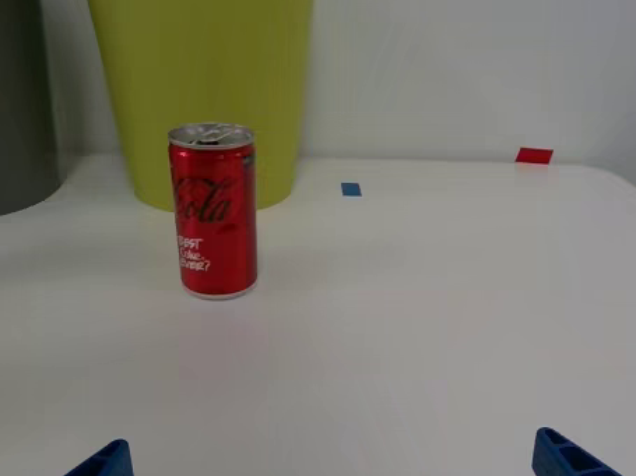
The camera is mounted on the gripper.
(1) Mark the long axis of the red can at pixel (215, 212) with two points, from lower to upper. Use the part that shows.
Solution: (224, 297) and (207, 124)
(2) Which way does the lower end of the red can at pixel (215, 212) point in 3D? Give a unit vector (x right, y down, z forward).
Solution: (-0.01, 0.90, 0.44)
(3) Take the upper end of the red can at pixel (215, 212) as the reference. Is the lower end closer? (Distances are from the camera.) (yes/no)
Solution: no
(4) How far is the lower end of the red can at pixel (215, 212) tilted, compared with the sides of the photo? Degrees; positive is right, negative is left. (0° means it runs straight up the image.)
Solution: 6
